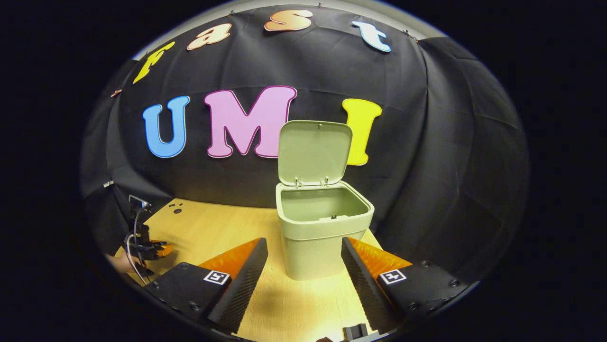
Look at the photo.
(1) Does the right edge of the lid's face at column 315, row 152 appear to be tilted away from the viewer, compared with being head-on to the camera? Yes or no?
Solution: yes
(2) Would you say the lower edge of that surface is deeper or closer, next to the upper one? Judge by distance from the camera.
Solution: deeper
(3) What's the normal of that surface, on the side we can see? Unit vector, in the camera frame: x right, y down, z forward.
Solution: (0.20, 0.48, -0.86)
